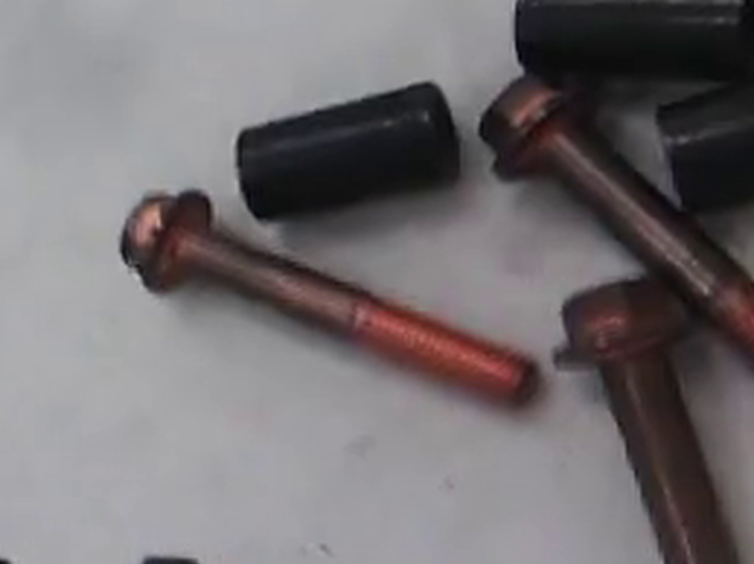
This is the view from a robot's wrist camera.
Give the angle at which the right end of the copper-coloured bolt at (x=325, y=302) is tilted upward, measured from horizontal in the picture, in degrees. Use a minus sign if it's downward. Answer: -23
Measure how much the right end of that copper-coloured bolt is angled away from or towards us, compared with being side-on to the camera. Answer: Towards us by 25°
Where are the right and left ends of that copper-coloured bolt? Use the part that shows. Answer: (x=533, y=392) and (x=129, y=216)
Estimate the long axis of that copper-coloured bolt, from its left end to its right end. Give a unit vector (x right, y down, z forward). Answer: x=0.84, y=0.36, z=-0.40
